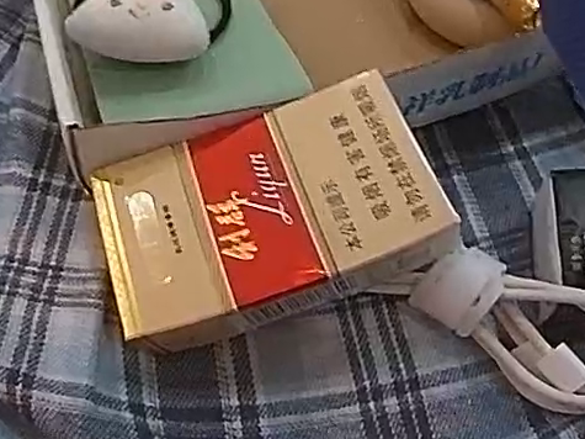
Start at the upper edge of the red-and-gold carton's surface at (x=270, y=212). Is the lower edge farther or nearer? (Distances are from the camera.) nearer
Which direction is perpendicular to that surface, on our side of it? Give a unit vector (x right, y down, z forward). x=-0.17, y=-0.35, z=-0.92
